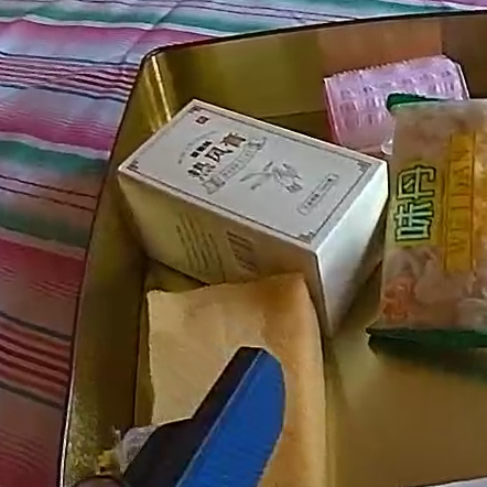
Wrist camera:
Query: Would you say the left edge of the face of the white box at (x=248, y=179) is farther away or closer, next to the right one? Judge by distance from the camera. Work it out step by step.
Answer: Normal (right, down, forward): x=-0.16, y=-0.68, z=-0.72
Result: farther away
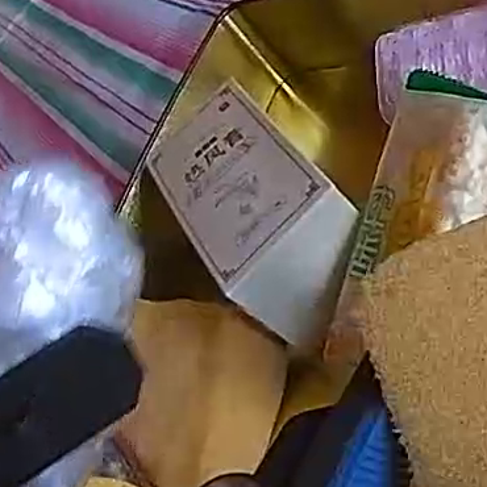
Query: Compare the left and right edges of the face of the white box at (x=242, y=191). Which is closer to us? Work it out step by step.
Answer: Normal (right, down, forward): x=-0.59, y=-0.50, z=-0.63
Result: right
